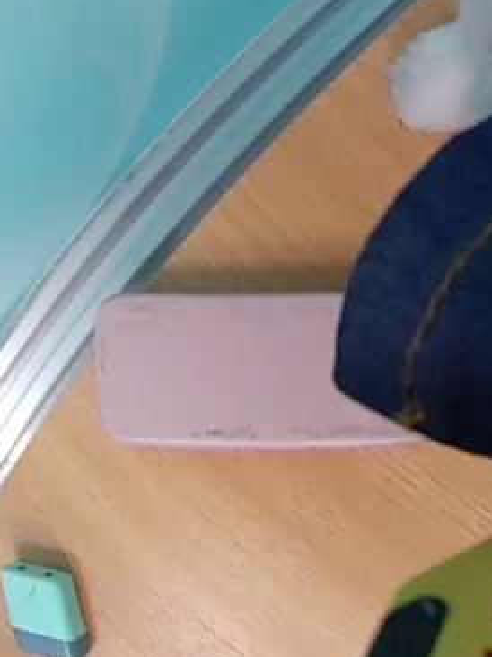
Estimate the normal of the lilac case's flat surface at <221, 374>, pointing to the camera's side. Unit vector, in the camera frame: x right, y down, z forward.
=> x=-0.17, y=-0.08, z=-0.98
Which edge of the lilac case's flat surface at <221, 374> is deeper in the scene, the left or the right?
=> The left edge
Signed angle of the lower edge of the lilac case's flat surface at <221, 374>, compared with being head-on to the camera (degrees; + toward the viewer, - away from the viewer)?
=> 1
